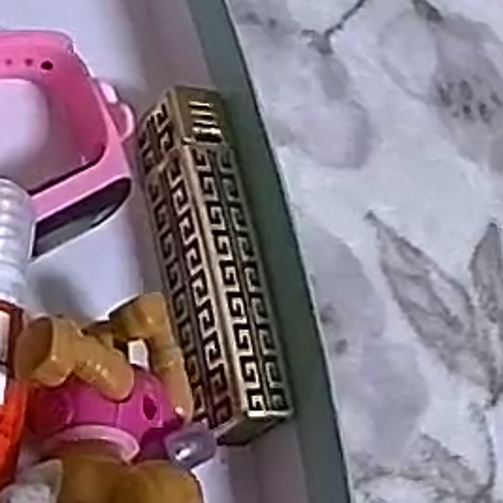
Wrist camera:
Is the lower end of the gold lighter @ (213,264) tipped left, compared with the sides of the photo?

No.

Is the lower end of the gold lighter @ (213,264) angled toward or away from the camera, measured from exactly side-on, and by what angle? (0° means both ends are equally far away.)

23° toward.

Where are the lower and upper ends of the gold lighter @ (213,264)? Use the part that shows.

(250,441) and (167,90)

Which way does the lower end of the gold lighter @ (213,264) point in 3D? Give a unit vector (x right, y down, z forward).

[0.24, 0.89, -0.39]

